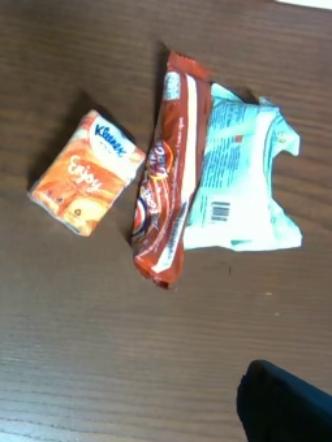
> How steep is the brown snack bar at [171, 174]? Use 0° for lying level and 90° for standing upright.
6 degrees
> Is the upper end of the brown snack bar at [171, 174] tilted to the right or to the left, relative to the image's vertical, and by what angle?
11 degrees to the right
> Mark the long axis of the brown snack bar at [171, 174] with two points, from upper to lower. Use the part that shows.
[195, 54] and [149, 284]
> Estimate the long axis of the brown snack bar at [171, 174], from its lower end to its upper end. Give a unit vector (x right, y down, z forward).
(0.19, -0.98, 0.03)
